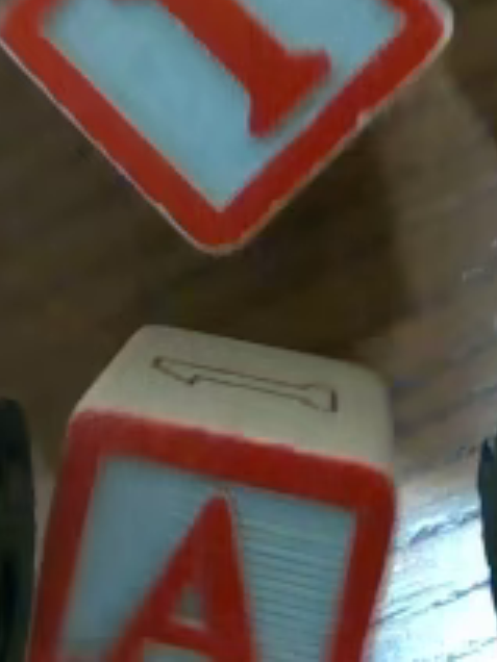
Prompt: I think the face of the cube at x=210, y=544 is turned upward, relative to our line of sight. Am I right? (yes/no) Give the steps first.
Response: Normal (right, down, forward): x=-0.03, y=0.20, z=-0.98
Result: no

